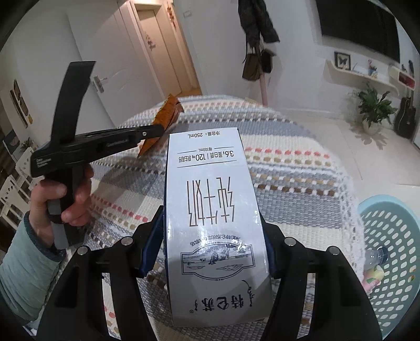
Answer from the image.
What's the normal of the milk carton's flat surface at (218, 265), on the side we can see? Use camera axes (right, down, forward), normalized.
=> x=-0.05, y=-0.62, z=-0.78
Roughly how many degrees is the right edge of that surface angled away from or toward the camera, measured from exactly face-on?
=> 0°
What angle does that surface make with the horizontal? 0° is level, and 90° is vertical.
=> 10°
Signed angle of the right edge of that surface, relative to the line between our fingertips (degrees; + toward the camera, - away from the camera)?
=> 3
